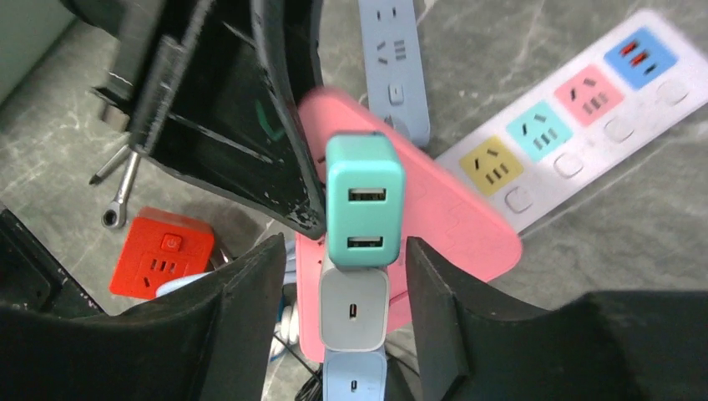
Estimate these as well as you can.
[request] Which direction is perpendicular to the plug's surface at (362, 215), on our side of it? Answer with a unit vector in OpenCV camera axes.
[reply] (0.02, 0.38, -0.92)
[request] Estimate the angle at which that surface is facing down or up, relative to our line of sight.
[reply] 25 degrees down
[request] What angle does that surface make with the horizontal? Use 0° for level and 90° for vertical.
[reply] 32 degrees
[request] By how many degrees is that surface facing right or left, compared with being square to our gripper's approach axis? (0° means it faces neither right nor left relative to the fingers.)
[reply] 3 degrees right
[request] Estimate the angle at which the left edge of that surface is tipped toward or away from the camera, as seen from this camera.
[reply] 3 degrees toward
